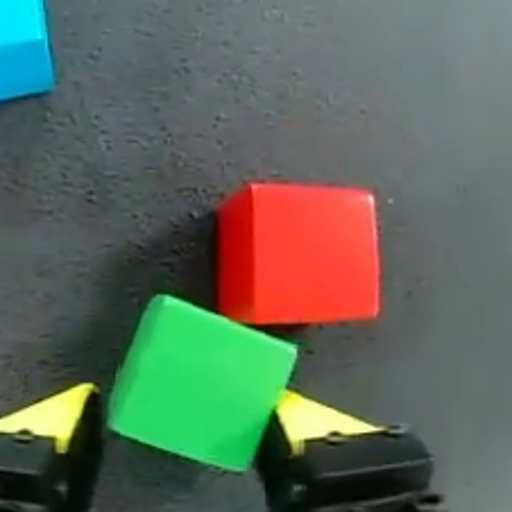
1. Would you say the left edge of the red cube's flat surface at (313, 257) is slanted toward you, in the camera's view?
yes
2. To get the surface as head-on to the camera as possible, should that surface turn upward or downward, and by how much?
turn it 4° down
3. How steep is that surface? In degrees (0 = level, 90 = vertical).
1°
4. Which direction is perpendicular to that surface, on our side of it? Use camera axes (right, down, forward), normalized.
(0.31, -0.06, -0.95)
